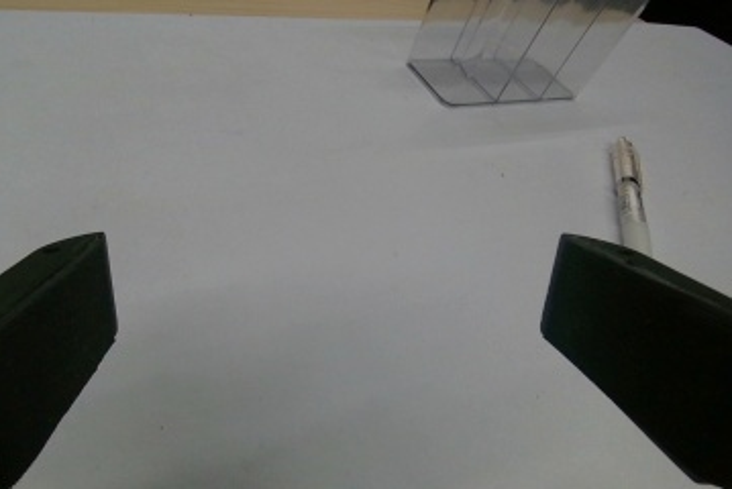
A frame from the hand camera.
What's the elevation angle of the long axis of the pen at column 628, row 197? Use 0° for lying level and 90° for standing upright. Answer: 2°
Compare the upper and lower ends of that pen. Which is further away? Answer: the upper end
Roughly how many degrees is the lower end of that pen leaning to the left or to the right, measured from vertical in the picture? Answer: to the right by 7°
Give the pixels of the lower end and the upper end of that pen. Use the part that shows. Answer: column 636, row 256 and column 621, row 137
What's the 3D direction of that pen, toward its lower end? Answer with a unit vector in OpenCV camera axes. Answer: (-0.28, 0.70, -0.66)
